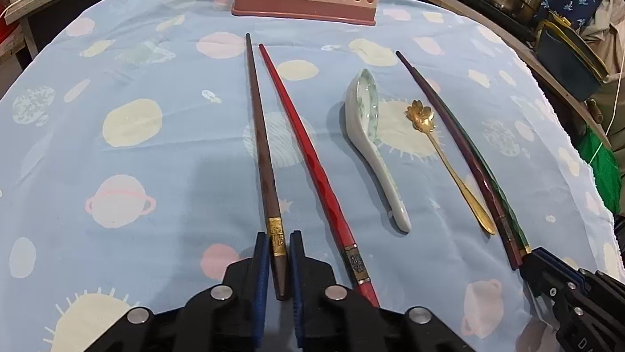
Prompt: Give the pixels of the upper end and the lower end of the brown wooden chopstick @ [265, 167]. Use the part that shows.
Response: [247, 34] and [286, 300]

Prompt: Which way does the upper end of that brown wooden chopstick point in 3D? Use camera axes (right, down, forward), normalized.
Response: (-0.21, -0.80, 0.55)

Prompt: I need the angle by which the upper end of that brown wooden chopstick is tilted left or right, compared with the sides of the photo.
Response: 8 degrees left

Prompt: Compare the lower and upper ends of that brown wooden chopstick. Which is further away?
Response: Upper

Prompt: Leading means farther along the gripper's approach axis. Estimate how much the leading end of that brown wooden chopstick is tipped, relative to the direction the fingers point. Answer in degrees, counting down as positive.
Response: -37

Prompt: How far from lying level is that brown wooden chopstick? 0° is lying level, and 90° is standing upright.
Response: 1 degree

